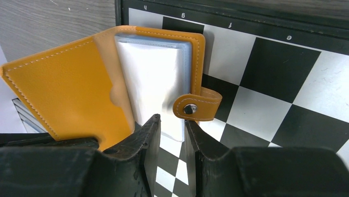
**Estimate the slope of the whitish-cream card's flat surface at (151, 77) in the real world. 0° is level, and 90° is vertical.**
9°

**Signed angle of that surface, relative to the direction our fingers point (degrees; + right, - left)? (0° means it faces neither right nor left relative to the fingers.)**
-24

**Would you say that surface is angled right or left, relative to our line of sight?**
left

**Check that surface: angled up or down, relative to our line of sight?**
down

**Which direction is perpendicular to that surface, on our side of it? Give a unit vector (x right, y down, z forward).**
x=-0.40, y=0.50, z=-0.76

